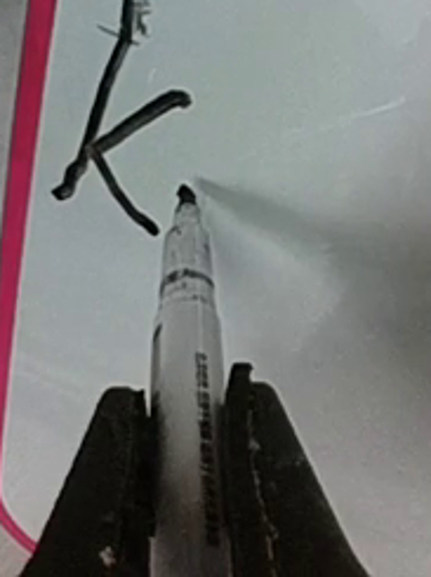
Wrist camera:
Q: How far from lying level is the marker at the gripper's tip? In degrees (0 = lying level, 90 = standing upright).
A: 31 degrees
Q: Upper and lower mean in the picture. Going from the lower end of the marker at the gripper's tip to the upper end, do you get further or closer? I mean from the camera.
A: further
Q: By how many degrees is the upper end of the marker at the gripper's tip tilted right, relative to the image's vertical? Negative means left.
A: 0
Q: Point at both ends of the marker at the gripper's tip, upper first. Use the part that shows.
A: (188, 187) and (186, 576)
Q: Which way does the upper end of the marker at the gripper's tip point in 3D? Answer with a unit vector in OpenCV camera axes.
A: (-0.03, -0.57, 0.82)
